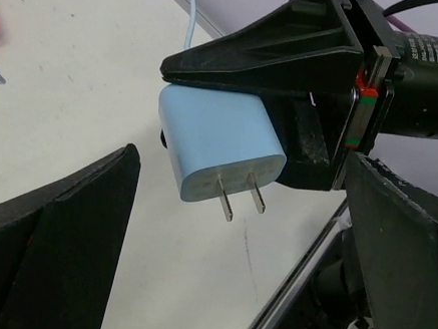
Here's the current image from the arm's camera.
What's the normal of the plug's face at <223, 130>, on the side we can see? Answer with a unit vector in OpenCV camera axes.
x=0.14, y=-0.50, z=-0.85
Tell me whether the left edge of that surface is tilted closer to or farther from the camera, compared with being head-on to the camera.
closer
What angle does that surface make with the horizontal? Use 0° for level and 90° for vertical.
15°
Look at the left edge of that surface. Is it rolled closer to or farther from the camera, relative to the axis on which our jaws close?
closer
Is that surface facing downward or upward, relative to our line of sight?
up
